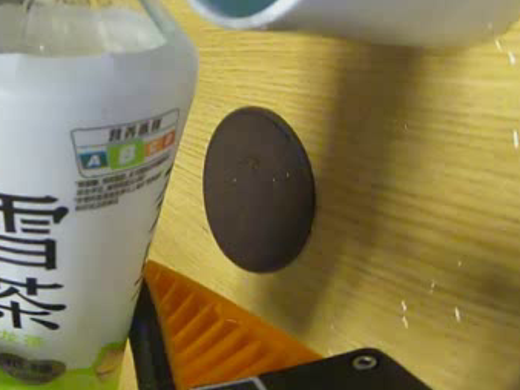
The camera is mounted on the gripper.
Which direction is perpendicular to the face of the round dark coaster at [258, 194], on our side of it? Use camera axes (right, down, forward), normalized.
x=-0.78, y=0.12, z=-0.61

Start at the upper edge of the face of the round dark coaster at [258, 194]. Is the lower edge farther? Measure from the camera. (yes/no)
yes

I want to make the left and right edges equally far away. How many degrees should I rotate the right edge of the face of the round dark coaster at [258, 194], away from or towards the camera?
turn it 52° away from the camera

